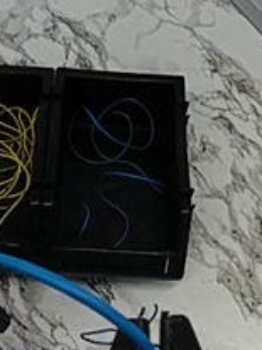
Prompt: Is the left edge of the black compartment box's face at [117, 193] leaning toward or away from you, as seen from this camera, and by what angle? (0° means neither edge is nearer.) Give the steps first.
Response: Normal (right, down, forward): [0.05, -0.46, -0.89]
Result: Toward me by 2 degrees.

